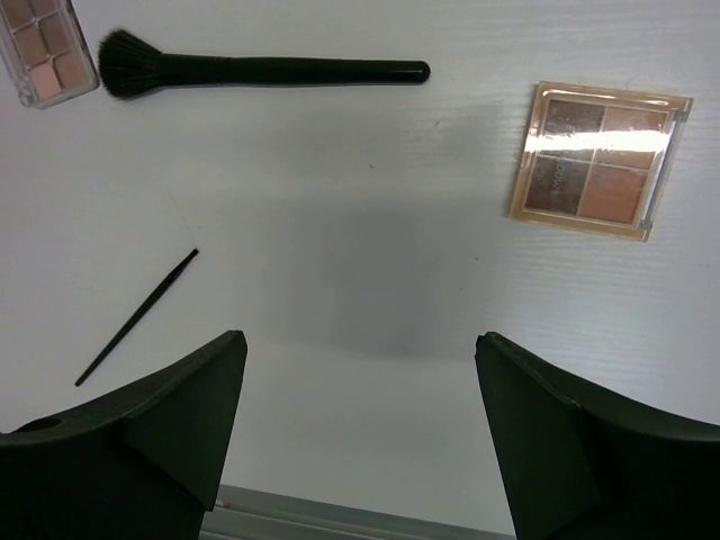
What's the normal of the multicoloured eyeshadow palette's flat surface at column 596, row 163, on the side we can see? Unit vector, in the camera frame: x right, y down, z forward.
[-0.25, 0.24, -0.94]

